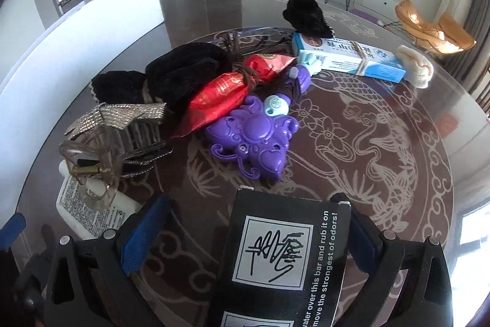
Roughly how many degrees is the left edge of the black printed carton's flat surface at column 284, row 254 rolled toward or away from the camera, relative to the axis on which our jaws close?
0 degrees
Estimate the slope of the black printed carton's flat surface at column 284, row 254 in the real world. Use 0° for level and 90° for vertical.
1 degree
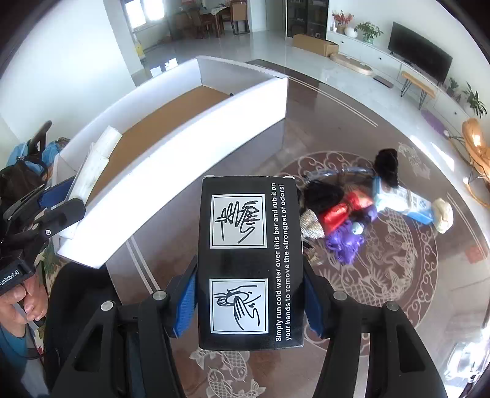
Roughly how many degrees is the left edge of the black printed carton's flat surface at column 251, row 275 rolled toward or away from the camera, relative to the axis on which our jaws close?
0 degrees
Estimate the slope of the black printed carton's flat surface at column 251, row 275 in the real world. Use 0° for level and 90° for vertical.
6 degrees
